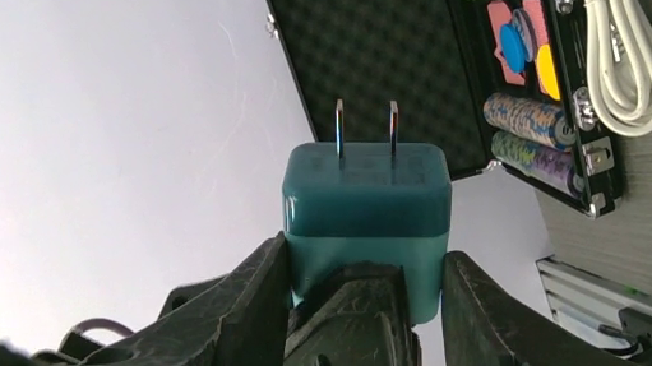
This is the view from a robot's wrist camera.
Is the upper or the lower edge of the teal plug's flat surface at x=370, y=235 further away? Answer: lower
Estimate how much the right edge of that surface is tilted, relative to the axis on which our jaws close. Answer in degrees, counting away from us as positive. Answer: 1
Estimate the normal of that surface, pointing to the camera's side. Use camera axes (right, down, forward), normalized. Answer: (-0.08, 0.39, -0.92)
